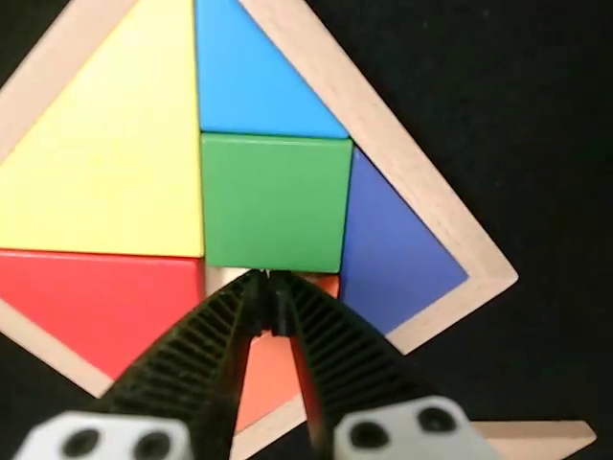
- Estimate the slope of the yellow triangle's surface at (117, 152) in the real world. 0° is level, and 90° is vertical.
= 0 deg
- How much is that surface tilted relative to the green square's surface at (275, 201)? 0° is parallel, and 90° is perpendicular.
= 2 deg
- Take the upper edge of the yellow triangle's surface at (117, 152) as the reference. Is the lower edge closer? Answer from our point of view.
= No
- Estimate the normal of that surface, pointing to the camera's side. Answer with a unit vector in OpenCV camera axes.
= (0.04, 0.41, -0.91)
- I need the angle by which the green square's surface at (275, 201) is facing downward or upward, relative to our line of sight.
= Down by 21 deg
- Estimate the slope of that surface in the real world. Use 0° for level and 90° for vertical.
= 2 deg
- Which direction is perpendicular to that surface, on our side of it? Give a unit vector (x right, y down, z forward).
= (0.02, 0.42, -0.91)
